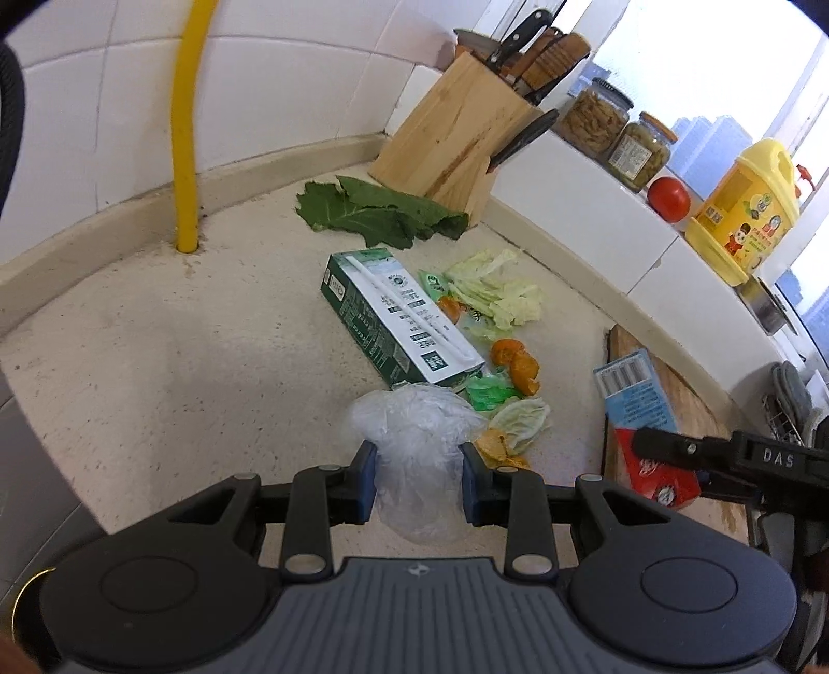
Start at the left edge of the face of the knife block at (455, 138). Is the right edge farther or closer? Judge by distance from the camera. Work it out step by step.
Normal (right, down, forward): (-0.51, 0.43, -0.75)
Result: Closer

